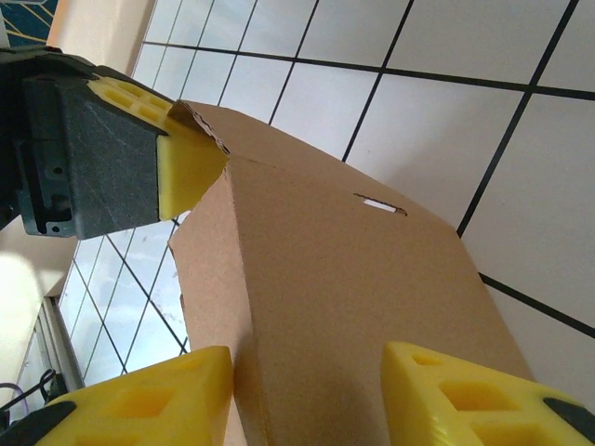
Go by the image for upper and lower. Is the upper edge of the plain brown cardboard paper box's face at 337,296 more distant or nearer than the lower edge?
More distant.

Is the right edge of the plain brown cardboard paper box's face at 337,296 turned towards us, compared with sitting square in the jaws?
No.

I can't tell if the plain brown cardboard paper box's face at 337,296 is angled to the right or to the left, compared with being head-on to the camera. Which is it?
Right.

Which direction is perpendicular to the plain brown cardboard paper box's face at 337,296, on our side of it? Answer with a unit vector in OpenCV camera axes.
(0.62, -0.49, -0.61)

